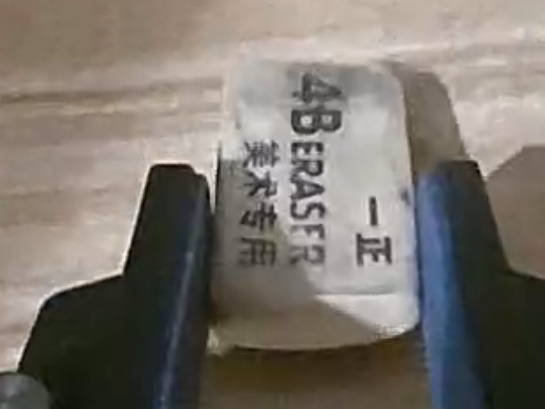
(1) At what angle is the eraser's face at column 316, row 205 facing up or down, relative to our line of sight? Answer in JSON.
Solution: {"direction": "up", "degrees": 27}
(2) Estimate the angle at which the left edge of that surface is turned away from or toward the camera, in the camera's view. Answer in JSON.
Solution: {"direction": "toward", "degrees": 5}
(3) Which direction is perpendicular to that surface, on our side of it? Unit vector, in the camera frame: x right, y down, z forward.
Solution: x=0.04, y=-0.46, z=-0.89
